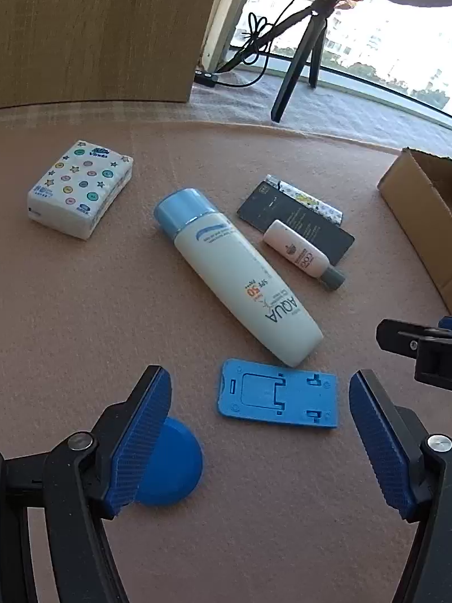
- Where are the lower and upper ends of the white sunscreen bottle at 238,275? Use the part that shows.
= 307,356 and 170,193
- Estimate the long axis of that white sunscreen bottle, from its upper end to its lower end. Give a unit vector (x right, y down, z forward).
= (0.63, 0.76, -0.18)
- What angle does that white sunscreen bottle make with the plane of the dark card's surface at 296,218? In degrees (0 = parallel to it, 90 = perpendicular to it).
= 0 degrees
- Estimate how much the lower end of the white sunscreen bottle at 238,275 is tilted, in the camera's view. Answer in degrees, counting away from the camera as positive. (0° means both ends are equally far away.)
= -14
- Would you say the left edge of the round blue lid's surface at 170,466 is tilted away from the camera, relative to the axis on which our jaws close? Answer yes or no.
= No
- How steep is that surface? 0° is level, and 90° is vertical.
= 3 degrees
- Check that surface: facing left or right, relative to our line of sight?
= Right
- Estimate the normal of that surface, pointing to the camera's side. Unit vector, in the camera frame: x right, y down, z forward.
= (0.30, -0.49, -0.82)
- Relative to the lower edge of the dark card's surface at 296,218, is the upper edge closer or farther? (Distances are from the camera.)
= Farther
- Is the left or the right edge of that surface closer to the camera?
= Left
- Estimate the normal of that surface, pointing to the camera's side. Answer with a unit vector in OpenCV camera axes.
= (0.17, -0.37, -0.91)
